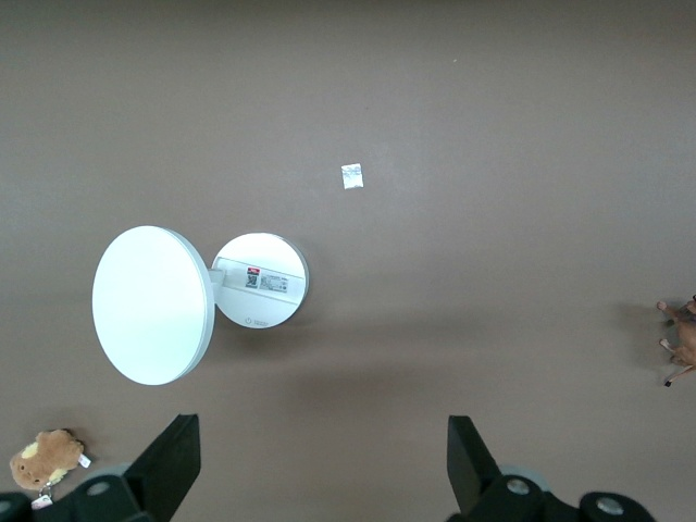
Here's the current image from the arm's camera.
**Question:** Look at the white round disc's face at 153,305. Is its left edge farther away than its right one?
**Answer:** yes

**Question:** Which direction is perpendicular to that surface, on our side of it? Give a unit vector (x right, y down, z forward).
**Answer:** (-0.39, 0.03, -0.92)

